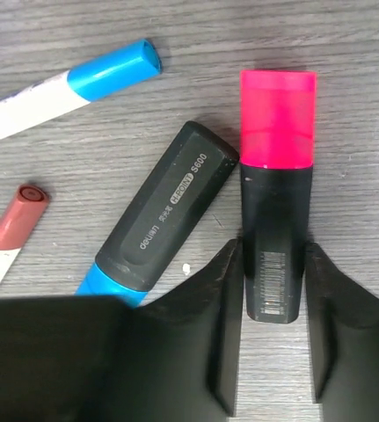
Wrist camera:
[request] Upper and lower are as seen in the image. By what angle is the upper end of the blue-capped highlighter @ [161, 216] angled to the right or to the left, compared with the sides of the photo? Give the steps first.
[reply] Ends: upper [218, 136]; lower [98, 306]
Result: right by 35°
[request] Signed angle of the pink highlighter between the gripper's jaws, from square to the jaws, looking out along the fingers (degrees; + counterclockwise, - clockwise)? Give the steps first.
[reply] Ends: upper [280, 71]; lower [270, 323]
Axis, lower to upper (right, down, forward): x=-0.06, y=-0.92, z=-0.39
Fingers: x=0.17, y=-0.77, z=0.62
Result: -2
